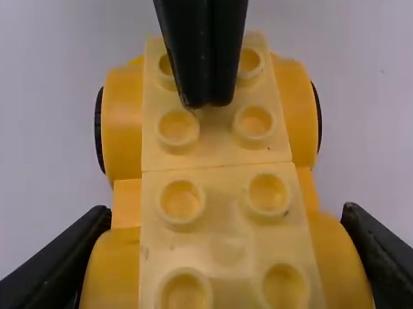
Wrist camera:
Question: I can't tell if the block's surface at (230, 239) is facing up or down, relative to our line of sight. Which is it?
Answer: up

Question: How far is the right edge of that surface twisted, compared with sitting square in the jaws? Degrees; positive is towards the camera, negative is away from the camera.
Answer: 0

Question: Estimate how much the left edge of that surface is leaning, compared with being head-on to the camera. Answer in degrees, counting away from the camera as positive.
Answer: 0

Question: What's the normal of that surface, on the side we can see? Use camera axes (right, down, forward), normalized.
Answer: x=-0.05, y=-0.37, z=-0.93

